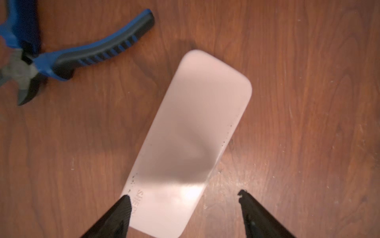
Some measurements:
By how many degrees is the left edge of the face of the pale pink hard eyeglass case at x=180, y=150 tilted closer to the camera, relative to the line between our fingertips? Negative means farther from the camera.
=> 4
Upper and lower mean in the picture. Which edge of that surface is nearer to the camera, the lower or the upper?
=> upper
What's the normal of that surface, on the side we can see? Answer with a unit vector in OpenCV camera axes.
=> [0.08, 0.09, -0.99]
